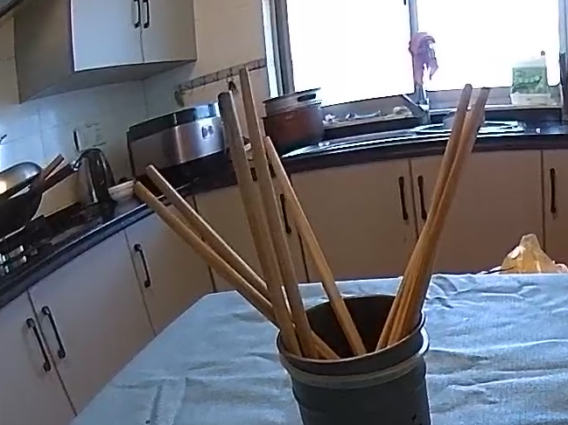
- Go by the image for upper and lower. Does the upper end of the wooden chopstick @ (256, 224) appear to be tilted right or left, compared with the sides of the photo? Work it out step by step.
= Ends: upper (225, 91); lower (297, 356)
Result: left
